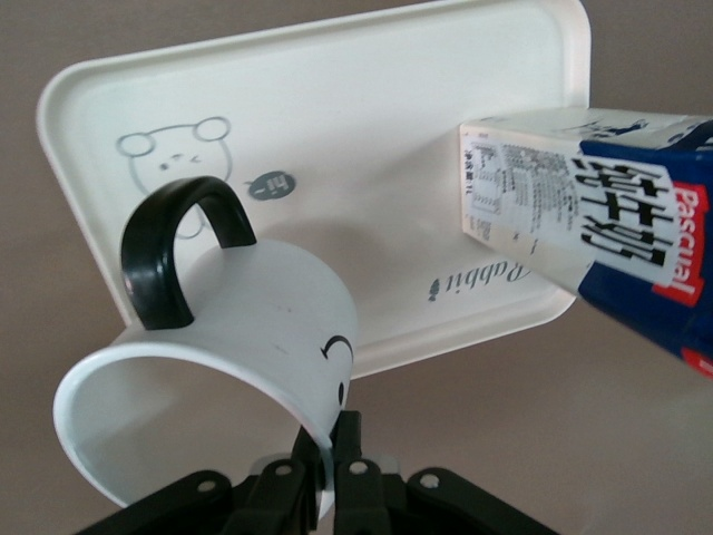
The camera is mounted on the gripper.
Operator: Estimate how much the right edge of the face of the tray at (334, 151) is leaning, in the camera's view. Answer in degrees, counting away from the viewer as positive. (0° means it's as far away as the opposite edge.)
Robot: 9
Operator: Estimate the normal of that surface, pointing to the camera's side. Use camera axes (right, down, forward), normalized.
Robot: x=0.21, y=0.35, z=-0.91
